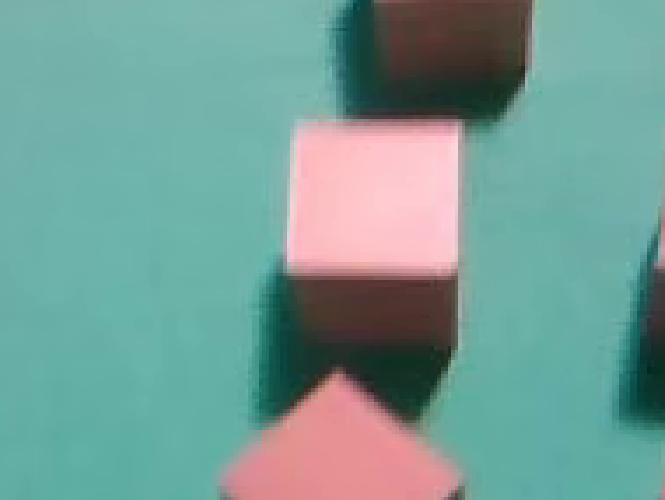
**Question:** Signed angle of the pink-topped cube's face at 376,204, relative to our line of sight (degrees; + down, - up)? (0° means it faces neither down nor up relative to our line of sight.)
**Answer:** -35

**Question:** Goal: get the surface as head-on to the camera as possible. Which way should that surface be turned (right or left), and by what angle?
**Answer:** turn it right by 6 degrees

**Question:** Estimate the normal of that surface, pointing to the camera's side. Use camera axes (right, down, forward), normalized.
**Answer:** x=-0.10, y=-0.55, z=-0.83

